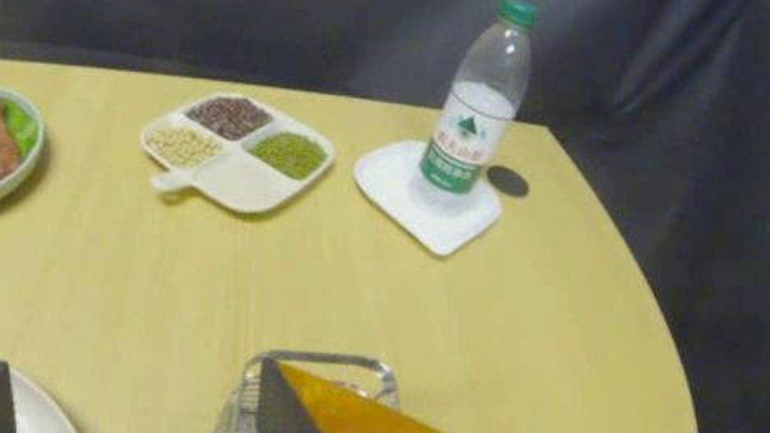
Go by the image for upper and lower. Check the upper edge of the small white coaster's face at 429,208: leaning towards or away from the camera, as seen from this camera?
Away from the camera.
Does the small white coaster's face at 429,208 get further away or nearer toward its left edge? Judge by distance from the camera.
Nearer.
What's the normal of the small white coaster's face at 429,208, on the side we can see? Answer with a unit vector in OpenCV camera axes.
(0.29, -0.67, -0.68)
